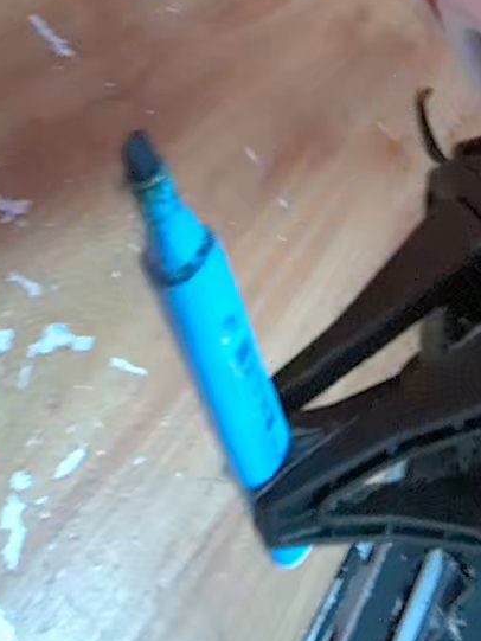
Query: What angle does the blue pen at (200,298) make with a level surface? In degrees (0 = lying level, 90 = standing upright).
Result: 27 degrees
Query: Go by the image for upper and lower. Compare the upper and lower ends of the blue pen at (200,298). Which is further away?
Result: Lower
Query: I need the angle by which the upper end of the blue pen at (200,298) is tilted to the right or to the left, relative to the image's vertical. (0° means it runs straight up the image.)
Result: 23 degrees left
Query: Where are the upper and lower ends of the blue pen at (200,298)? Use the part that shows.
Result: (132,134) and (275,477)
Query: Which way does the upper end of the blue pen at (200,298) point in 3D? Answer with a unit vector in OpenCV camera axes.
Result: x=-0.29, y=-0.66, z=-0.70
